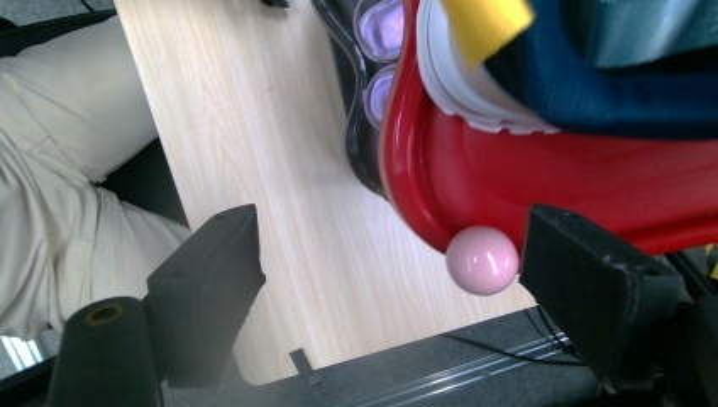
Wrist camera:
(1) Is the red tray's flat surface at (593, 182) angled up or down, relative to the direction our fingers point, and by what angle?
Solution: Up by 1°
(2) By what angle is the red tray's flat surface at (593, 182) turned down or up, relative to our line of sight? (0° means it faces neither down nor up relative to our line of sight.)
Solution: Down by 12°
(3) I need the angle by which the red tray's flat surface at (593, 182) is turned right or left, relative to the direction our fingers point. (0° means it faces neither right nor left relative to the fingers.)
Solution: Left by 25°
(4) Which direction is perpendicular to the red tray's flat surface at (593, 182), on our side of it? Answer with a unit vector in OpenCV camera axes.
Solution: (-0.42, 0.26, -0.87)
